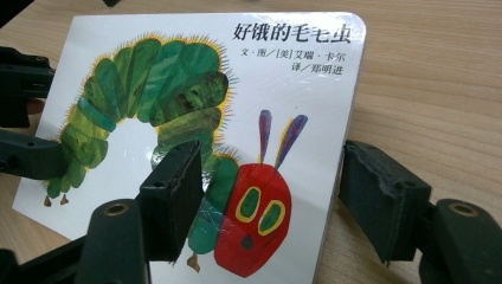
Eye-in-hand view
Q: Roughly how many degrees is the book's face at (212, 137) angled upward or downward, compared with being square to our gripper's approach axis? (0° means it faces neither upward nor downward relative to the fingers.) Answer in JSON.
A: {"direction": "up", "degrees": 28}
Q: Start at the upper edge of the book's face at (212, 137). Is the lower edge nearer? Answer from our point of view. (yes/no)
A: Yes
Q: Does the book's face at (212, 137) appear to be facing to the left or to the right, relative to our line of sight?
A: Left
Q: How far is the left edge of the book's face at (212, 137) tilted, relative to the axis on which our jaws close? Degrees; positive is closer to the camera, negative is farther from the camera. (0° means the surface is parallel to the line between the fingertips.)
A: -23
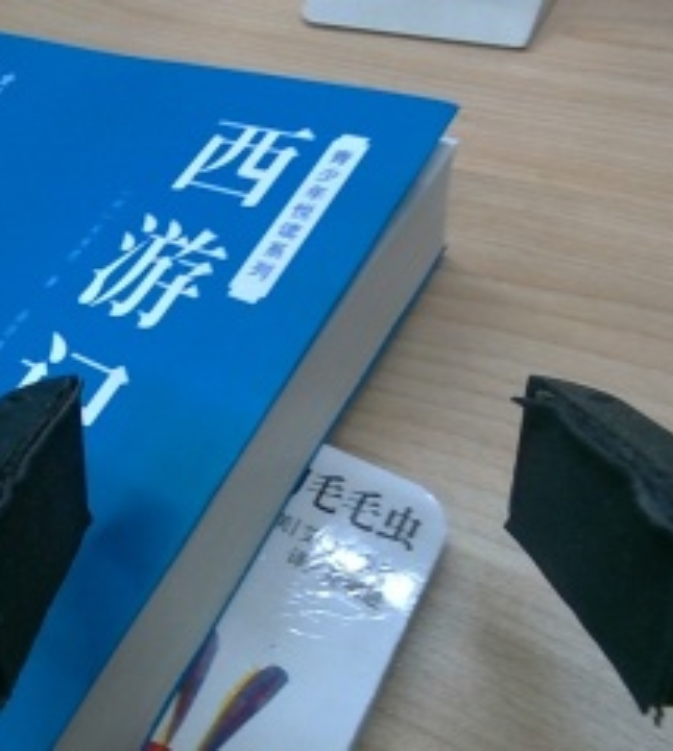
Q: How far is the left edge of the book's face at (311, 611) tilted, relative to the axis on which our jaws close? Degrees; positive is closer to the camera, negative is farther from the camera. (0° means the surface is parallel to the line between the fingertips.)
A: -11
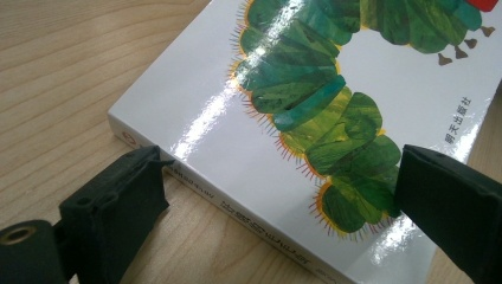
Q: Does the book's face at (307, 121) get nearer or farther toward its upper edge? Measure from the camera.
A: Farther
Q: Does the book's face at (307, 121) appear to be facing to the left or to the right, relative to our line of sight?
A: Right
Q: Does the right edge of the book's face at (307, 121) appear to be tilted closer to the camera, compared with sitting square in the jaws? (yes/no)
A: No
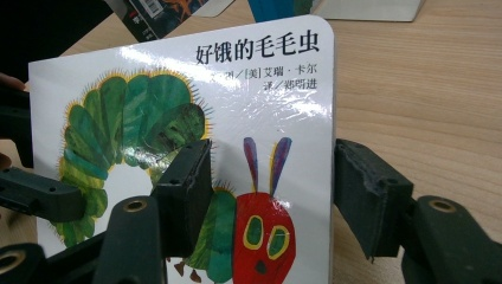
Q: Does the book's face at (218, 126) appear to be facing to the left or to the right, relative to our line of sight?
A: Left
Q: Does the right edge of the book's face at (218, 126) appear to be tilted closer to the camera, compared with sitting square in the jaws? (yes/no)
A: Yes
